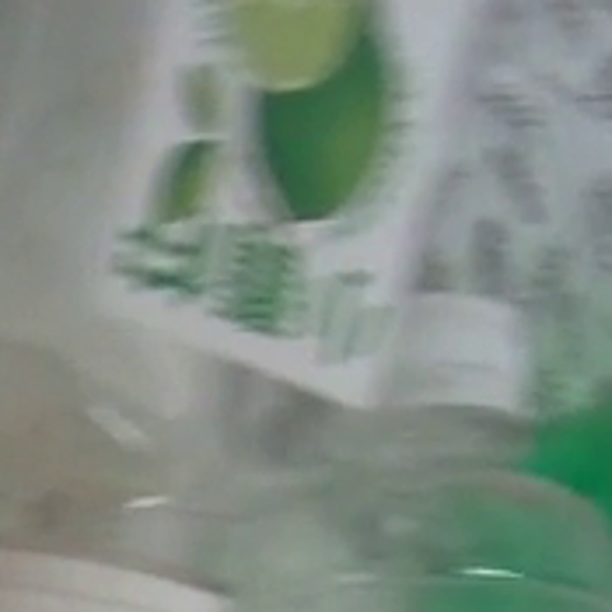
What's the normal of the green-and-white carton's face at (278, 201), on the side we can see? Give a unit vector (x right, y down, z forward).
(0.70, -0.14, -0.70)
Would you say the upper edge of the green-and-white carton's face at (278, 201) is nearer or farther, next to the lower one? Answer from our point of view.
farther
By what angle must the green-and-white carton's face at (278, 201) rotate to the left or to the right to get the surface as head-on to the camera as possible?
turn it left by 44°
